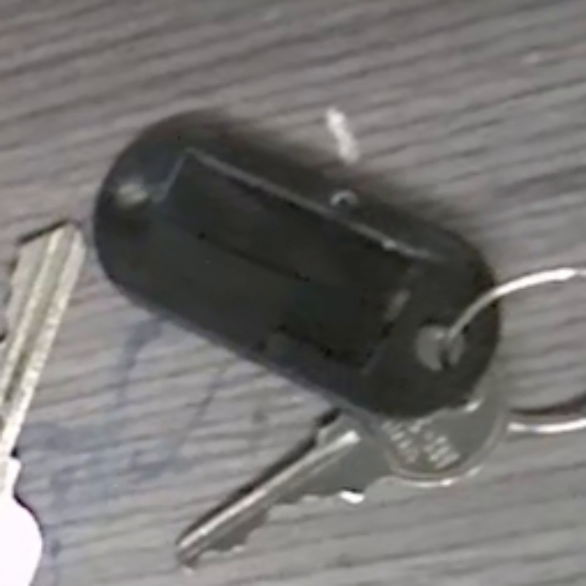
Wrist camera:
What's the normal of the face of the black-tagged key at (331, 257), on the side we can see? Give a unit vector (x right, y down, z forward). x=0.13, y=-0.14, z=-0.98
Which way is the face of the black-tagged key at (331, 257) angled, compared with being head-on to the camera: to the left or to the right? right
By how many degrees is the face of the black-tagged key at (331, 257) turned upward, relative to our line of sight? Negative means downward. 9
